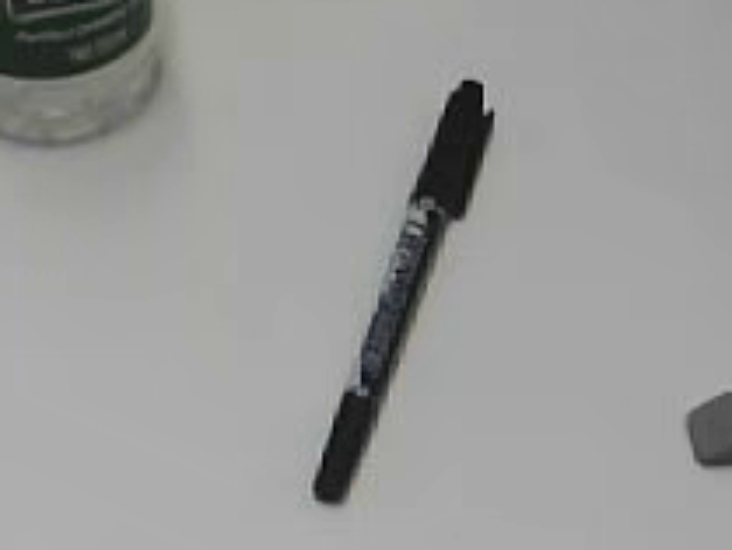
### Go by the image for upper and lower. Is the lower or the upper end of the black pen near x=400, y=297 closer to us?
Lower.

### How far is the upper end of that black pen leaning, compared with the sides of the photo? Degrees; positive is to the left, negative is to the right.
-21

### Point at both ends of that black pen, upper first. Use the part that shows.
x=480, y=83 and x=323, y=502

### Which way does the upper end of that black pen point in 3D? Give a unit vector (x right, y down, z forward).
x=0.28, y=-0.72, z=0.64

